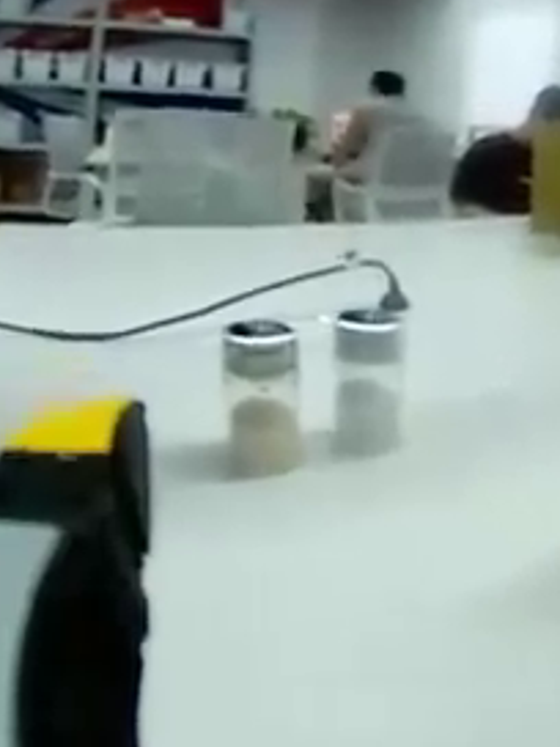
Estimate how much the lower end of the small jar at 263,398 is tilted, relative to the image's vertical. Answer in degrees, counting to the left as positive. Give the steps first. Ends: lower 268,476; upper 260,320
Result: -3
